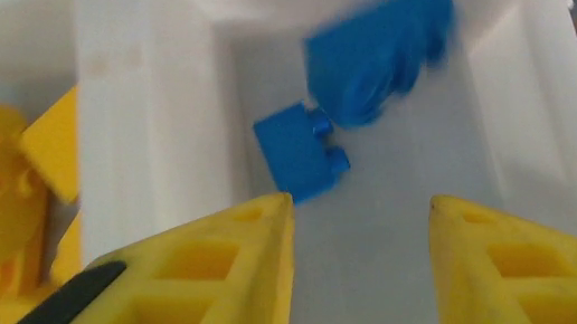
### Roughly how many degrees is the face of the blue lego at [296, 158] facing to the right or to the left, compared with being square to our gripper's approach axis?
3° right

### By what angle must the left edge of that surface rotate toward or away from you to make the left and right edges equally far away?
turn it 6° toward me

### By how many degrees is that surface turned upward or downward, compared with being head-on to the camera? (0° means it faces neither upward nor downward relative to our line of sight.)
0°

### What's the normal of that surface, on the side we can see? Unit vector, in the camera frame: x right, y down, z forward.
(-0.12, 0.01, -0.99)

